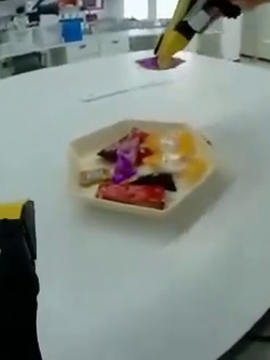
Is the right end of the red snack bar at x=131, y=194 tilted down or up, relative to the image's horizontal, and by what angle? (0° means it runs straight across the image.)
down by 7°
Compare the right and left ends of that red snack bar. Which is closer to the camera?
right
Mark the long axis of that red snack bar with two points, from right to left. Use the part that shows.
x=165, y=198 and x=96, y=189
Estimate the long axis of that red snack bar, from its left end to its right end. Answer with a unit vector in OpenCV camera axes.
[0.96, 0.10, -0.27]
